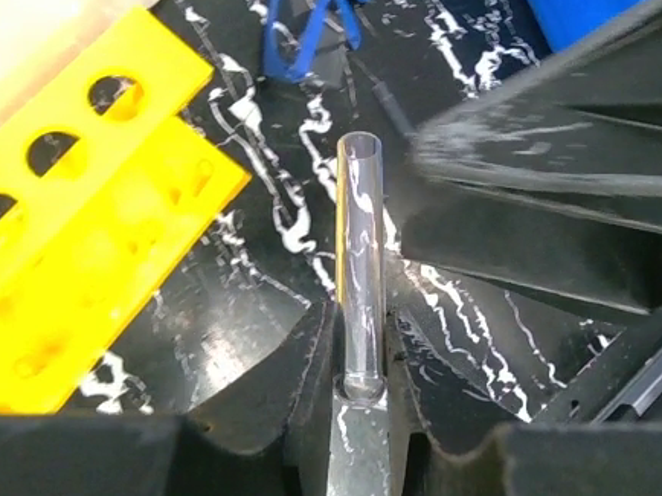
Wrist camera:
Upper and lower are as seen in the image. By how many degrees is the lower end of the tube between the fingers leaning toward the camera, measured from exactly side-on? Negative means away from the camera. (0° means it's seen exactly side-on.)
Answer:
32
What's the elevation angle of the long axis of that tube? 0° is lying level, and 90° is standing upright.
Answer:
22°
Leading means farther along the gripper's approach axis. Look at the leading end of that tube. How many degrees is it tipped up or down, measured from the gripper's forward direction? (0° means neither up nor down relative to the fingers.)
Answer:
Up by 8°
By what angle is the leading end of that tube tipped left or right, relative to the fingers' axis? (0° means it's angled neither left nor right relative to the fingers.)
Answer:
Left by 2°
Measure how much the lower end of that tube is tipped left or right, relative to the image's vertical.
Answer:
Right by 1°
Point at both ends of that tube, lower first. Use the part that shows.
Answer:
(363, 400) and (357, 131)
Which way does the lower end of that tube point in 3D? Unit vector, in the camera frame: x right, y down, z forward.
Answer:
x=-0.01, y=0.85, z=-0.53
